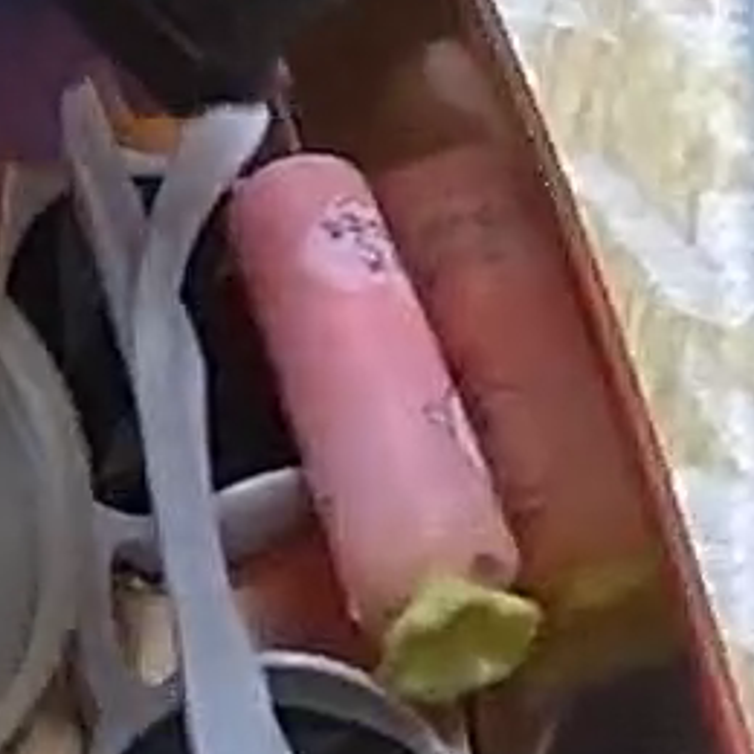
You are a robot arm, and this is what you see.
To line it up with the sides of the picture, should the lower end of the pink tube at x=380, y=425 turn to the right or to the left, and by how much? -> turn it left by 20 degrees
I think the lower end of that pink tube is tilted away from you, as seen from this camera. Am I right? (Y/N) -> N
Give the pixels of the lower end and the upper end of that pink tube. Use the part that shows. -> x=471, y=693 and x=281, y=159
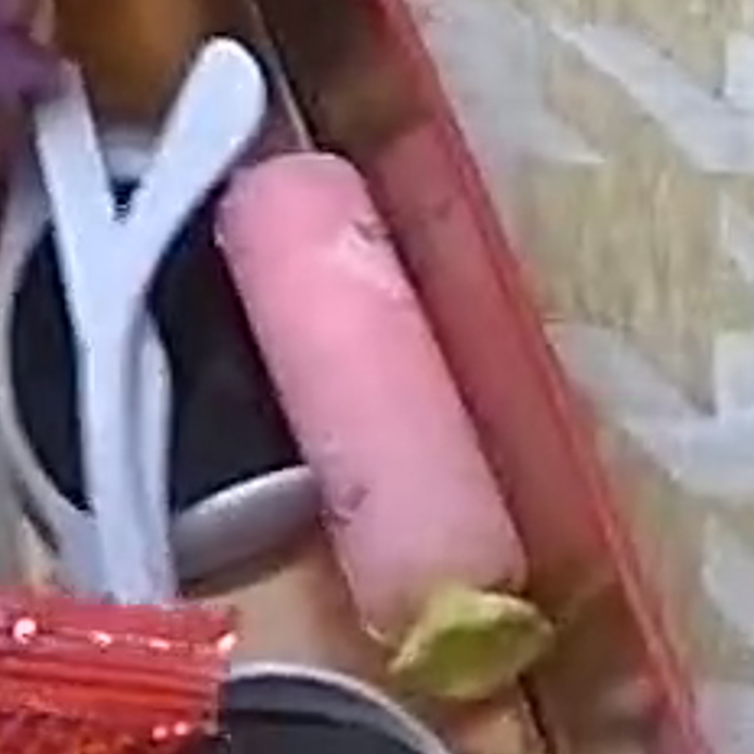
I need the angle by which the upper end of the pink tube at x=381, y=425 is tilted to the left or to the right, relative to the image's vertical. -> left by 23 degrees
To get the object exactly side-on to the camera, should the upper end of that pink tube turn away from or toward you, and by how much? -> turn it toward me by 28 degrees
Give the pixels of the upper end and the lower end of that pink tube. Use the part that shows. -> x=267, y=157 and x=492, y=694
